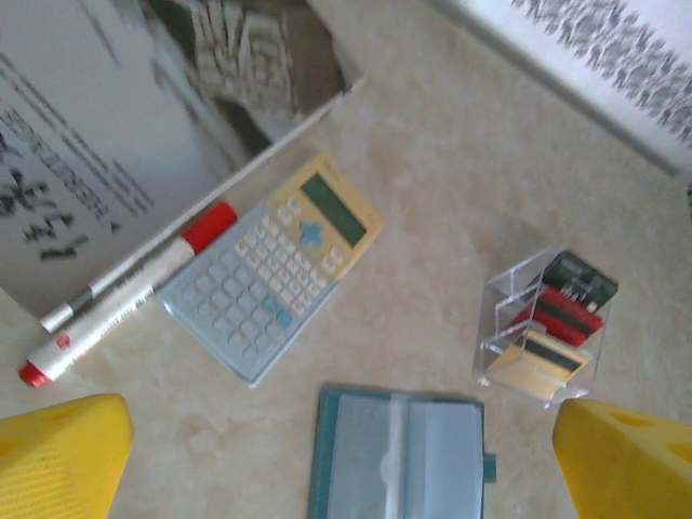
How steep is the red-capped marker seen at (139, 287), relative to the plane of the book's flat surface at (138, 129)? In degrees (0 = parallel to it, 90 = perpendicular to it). 0°
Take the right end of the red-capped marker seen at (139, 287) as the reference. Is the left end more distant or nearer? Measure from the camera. nearer
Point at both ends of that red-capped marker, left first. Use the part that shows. (27, 383) and (231, 208)
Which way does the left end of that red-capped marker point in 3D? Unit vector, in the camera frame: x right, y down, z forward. x=-0.56, y=0.65, z=-0.52
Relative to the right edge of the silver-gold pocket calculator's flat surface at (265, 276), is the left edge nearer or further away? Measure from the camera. nearer
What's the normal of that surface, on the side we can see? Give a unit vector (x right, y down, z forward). x=0.53, y=-0.22, z=-0.82
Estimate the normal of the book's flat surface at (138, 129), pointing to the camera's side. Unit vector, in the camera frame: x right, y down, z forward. x=0.53, y=-0.20, z=-0.82
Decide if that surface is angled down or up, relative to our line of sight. up
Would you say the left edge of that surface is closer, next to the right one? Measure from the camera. yes
